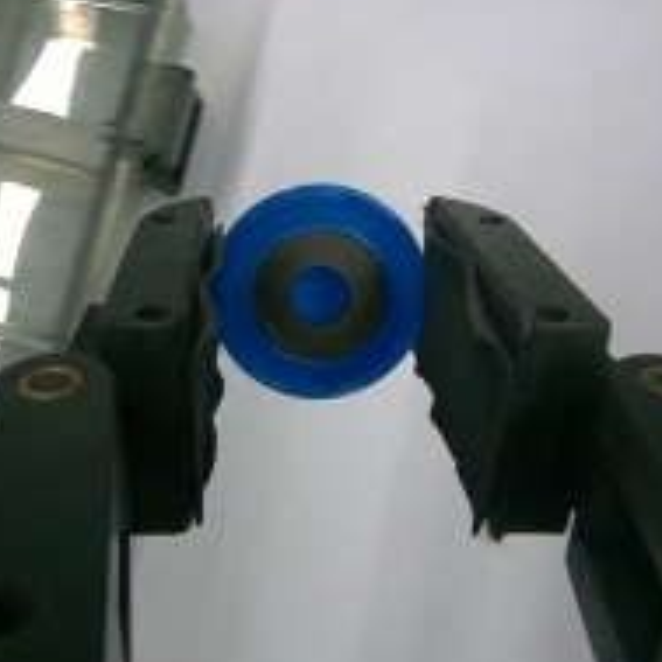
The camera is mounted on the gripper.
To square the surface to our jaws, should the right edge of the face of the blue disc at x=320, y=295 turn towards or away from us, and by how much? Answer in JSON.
{"turn": "towards", "degrees": 1}

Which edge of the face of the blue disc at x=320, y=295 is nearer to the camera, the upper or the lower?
the upper edge

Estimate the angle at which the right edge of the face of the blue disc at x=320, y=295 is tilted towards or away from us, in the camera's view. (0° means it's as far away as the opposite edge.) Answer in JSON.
{"direction": "away", "degrees": 5}

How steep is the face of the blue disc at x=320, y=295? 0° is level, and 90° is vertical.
20 degrees

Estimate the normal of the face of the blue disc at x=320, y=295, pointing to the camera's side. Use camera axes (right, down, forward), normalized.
(0.09, 0.27, -0.96)

